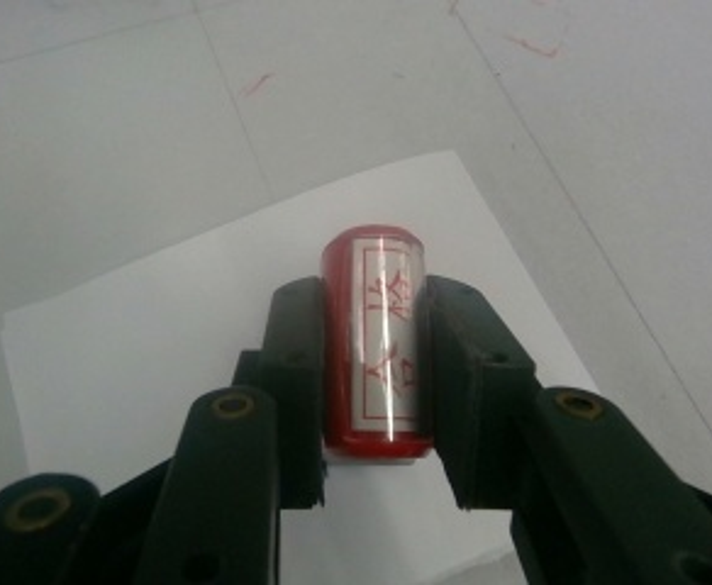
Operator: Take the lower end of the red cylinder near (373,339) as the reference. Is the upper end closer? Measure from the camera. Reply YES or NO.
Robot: NO
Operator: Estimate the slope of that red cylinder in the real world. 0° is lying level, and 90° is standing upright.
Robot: 0 deg.
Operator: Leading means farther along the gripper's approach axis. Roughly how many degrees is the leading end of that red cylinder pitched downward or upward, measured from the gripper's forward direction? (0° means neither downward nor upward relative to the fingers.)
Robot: 52 deg up.
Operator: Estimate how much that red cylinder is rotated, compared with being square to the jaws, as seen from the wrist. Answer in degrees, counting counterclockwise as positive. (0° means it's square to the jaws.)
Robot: 0
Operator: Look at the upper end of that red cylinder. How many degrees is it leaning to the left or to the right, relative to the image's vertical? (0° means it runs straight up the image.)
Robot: 1 deg left.
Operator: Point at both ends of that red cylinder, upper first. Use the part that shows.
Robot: (370,225) and (376,458)
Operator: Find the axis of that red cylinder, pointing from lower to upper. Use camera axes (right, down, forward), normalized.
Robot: (-0.01, -0.94, 0.35)
